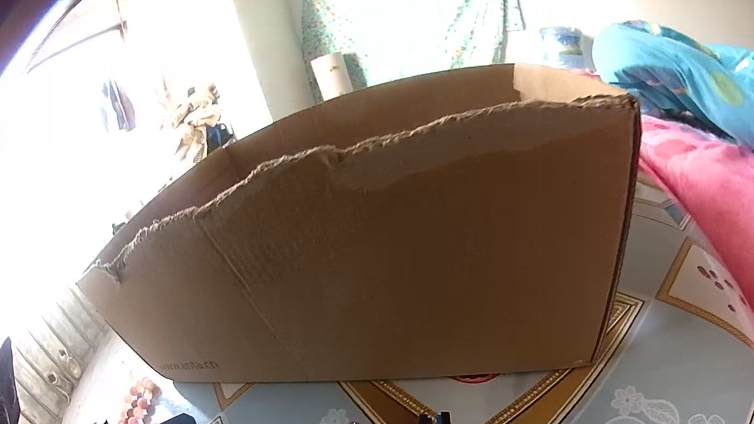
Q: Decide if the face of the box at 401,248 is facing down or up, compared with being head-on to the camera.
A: down
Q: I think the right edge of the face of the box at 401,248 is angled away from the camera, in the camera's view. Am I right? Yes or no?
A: no
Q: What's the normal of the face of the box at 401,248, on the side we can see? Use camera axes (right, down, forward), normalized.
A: x=-0.20, y=0.49, z=-0.85
